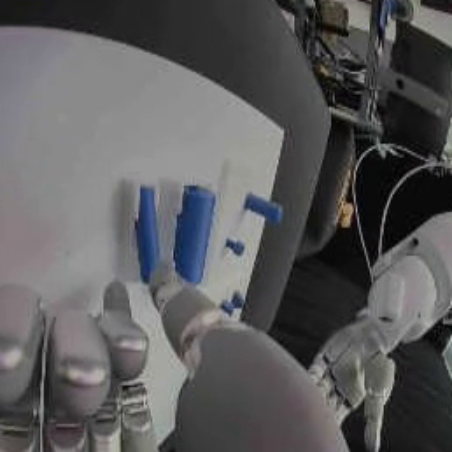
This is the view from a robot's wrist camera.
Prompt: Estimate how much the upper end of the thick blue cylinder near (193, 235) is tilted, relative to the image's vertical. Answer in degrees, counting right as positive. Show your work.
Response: Ends: upper (198, 187); lower (188, 282)
Result: 6

